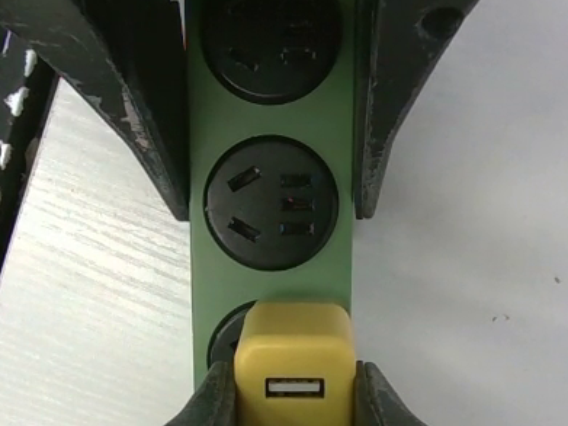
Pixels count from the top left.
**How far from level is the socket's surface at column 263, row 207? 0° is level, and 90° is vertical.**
1 degree.

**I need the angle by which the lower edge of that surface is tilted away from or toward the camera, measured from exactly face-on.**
Away from the camera by 3 degrees.

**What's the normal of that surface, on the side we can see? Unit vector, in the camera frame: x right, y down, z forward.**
(0.01, 0.06, -1.00)

